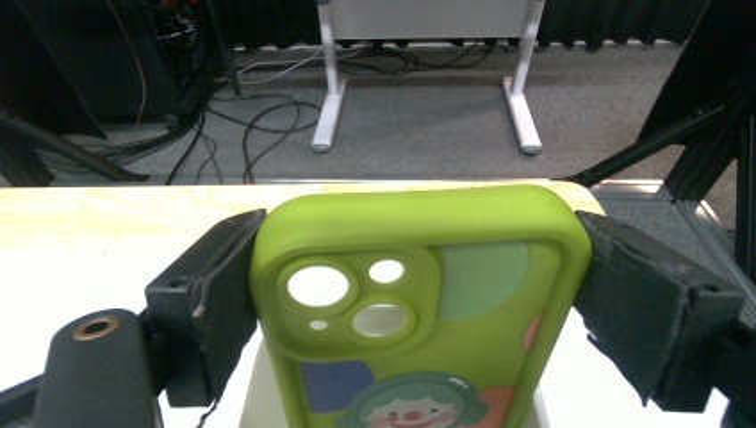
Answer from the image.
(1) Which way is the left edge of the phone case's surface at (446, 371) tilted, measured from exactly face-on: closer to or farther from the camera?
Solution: Closer to the camera
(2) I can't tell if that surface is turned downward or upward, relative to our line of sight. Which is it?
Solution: Downward
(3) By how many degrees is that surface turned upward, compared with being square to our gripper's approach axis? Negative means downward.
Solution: -12
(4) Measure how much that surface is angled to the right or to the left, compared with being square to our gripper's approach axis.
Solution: To the right by 5°
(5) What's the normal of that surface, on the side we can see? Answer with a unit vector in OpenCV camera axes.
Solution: x=0.08, y=0.50, z=-0.86
